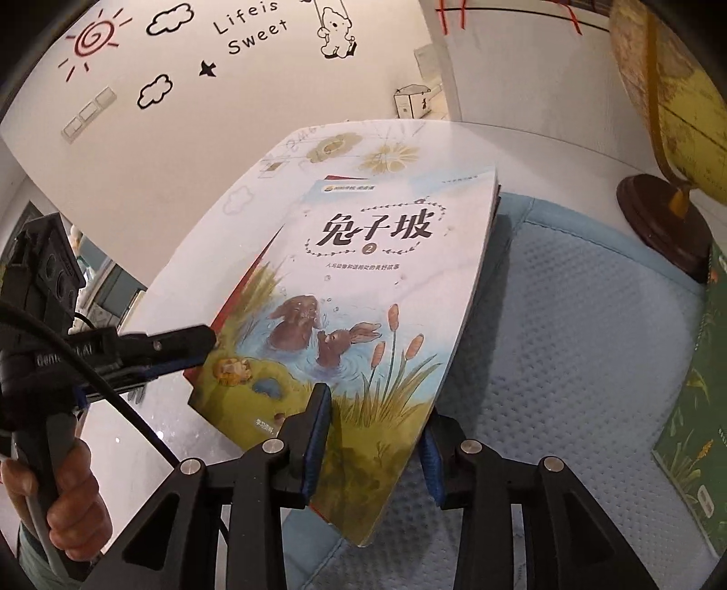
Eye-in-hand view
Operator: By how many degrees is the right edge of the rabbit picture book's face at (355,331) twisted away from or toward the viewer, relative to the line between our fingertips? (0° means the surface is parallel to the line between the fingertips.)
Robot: toward by 22°
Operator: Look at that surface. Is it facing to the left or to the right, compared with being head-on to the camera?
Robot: left
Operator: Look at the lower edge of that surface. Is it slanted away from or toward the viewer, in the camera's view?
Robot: toward
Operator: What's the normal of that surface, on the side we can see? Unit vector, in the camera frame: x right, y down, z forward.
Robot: x=-0.37, y=-0.59, z=-0.72
